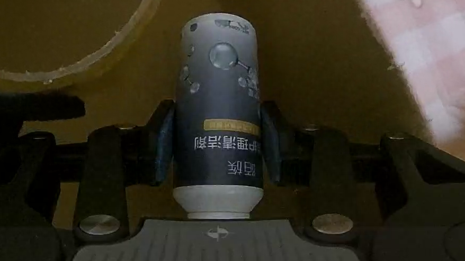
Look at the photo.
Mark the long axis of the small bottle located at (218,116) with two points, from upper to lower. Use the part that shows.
(217,13) and (219,219)
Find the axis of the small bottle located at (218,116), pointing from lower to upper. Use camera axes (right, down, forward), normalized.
(-0.03, -0.95, 0.32)
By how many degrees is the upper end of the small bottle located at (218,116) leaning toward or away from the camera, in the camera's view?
Away from the camera by 22°
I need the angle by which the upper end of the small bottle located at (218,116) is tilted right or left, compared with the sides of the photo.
Left by 1°
